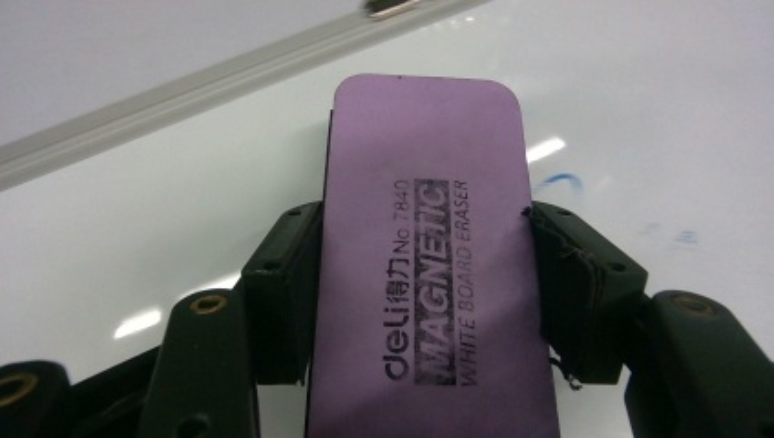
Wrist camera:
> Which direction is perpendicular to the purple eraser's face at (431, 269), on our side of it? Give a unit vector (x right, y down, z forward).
x=0.05, y=-0.36, z=-0.93
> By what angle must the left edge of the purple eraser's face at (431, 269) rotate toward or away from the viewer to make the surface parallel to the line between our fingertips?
Turn it away from the viewer by 3°.
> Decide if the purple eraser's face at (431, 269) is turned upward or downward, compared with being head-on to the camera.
Up.
